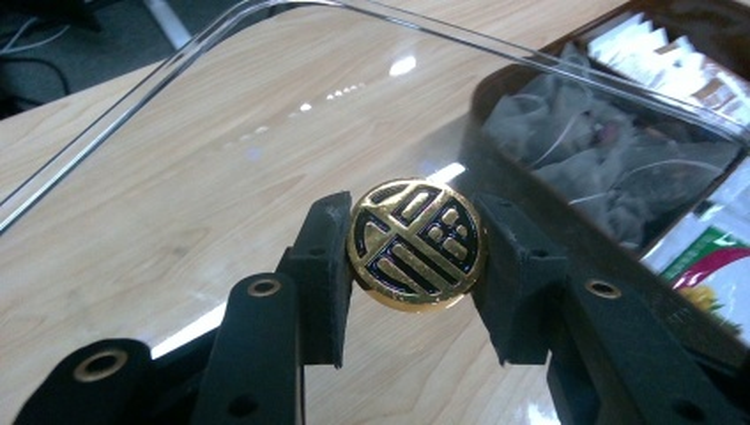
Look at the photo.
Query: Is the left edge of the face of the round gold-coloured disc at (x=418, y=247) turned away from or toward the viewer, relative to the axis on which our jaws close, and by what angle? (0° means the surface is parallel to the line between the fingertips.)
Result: 0°.
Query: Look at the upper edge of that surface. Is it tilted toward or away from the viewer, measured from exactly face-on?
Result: Away from the viewer.
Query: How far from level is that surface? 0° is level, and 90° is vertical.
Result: 6°.
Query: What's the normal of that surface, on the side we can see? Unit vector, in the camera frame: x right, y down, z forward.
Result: x=0.00, y=-0.46, z=-0.89
